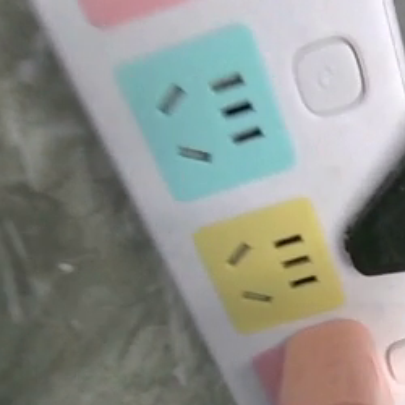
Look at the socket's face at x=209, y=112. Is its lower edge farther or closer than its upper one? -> Farther
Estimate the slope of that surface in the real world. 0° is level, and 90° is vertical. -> 50 degrees
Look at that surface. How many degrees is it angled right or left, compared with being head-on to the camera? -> Left by 9 degrees
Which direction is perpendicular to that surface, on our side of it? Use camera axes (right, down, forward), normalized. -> [-0.17, 0.32, -0.93]
